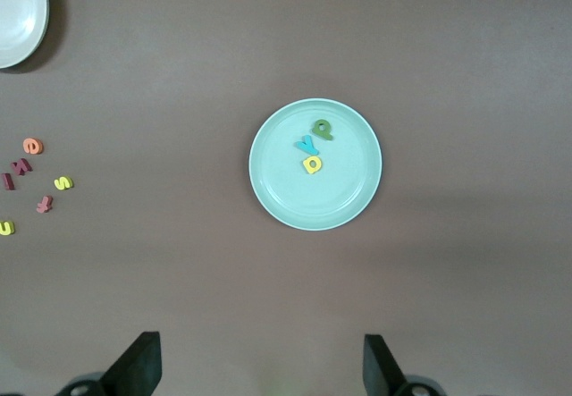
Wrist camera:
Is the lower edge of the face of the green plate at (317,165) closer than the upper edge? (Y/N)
N
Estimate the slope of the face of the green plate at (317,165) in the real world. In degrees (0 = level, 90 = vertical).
2 deg
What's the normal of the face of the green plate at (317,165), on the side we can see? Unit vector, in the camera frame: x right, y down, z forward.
(-0.05, 0.25, -0.97)
